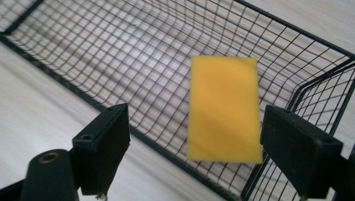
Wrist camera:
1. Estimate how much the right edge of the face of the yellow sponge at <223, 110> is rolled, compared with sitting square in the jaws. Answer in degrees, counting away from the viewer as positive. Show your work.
Normal (right, down, forward): x=-0.06, y=-0.29, z=-0.96
Line between the fingertips: x=1.00, y=0.01, z=0.01
Result: -4
